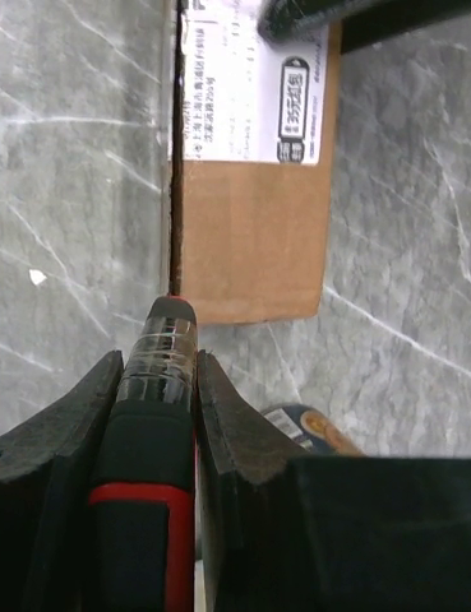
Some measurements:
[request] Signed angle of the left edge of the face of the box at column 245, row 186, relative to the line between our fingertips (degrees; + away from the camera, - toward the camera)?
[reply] -6
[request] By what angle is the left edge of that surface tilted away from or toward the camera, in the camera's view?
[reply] 13 degrees toward the camera
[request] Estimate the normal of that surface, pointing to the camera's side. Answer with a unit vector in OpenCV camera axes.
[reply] x=0.20, y=0.26, z=-0.95
